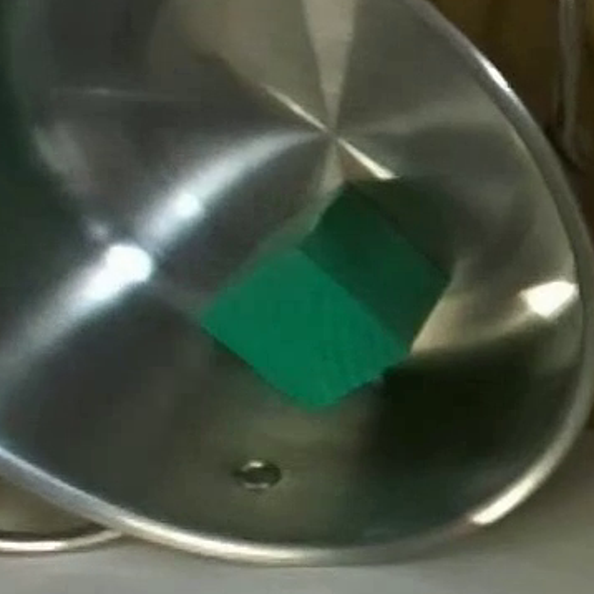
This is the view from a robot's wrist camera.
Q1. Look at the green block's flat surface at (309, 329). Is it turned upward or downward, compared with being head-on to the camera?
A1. downward

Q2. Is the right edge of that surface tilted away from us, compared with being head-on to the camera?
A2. no

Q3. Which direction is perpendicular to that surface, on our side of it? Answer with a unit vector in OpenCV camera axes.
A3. [-0.44, 0.43, -0.79]

